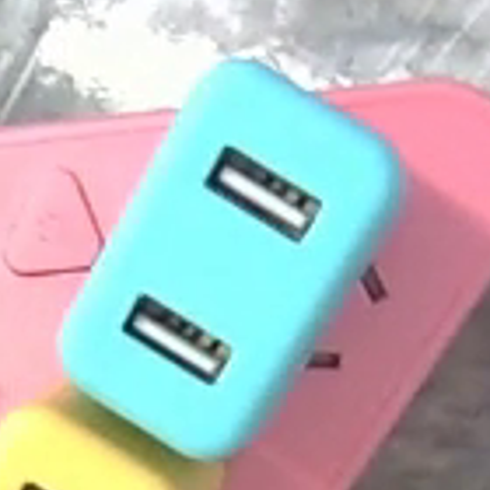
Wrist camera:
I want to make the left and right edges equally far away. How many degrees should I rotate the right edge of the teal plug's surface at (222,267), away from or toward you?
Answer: turn it 9 degrees away from me
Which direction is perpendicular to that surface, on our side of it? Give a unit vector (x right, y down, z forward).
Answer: (-0.14, -0.04, -0.99)
